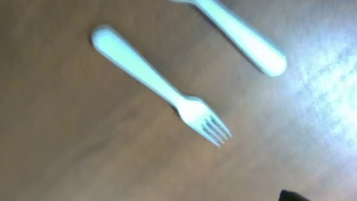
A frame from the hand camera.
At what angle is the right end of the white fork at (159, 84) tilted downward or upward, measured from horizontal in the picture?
downward by 39°
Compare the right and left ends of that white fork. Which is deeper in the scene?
the right end
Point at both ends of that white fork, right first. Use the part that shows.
(227, 139) and (93, 31)
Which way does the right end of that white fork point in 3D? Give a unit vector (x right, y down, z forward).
x=0.73, y=0.60, z=0.32
